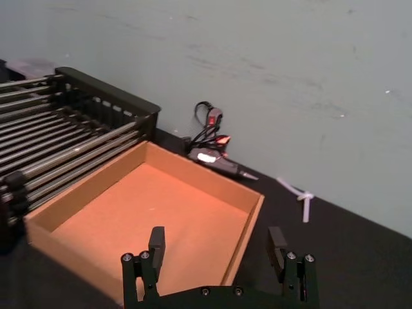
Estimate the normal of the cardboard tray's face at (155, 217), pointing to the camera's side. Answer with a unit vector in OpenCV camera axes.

(0.23, -0.82, -0.52)

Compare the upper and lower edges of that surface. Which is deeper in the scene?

The upper edge

